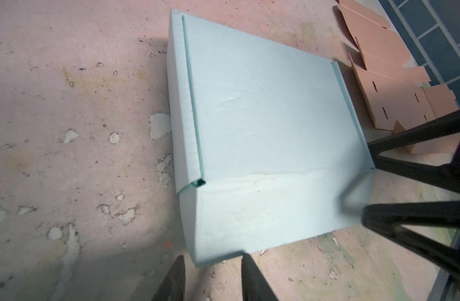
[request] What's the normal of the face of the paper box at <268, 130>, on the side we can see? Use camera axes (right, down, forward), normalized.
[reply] [0.45, -0.35, -0.82]
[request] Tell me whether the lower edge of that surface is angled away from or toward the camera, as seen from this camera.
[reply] toward
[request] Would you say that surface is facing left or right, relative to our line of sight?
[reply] right
